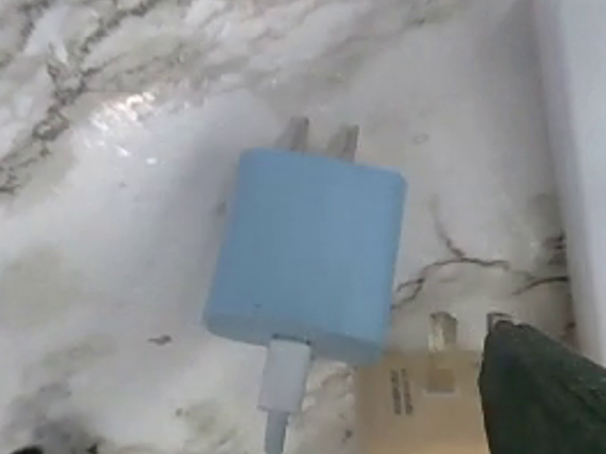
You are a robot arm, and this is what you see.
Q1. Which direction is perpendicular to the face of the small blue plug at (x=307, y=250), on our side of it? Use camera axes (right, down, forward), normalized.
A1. x=0.04, y=-0.28, z=-0.96

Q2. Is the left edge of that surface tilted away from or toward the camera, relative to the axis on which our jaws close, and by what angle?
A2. 0°

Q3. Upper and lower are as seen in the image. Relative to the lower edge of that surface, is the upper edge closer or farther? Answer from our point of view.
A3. farther

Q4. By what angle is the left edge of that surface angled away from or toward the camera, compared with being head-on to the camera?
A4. toward by 3°

